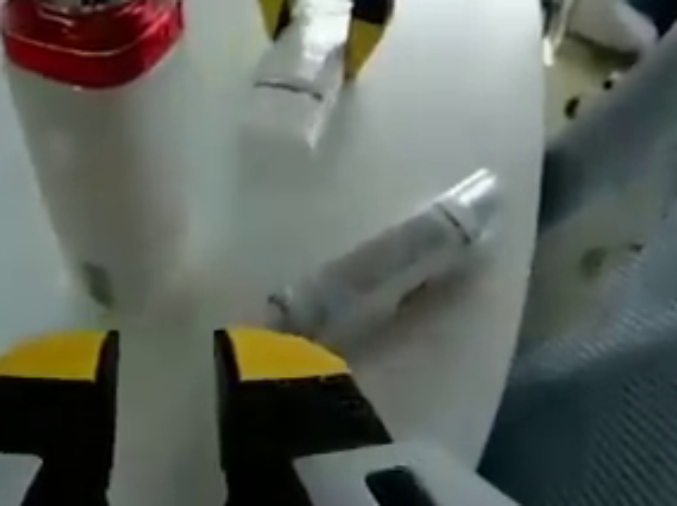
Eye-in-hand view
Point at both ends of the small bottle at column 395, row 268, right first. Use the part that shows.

column 501, row 186 and column 281, row 338

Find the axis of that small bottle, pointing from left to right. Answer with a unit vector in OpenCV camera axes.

x=0.77, y=-0.44, z=0.47

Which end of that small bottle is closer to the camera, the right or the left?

left

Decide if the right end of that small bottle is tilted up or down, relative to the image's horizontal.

up

